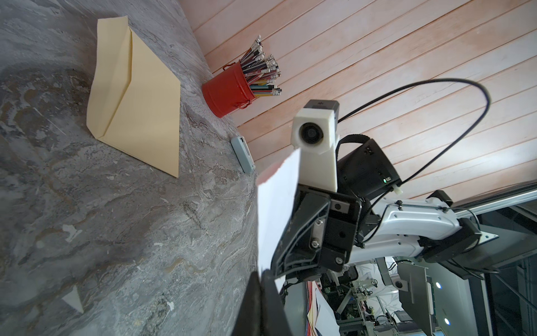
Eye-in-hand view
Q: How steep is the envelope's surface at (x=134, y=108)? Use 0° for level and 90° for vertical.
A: 0°
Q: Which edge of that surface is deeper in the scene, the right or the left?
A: right
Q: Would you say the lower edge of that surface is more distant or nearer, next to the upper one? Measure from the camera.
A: nearer
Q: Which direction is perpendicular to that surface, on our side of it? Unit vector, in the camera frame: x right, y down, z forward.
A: [0.90, -0.37, -0.25]
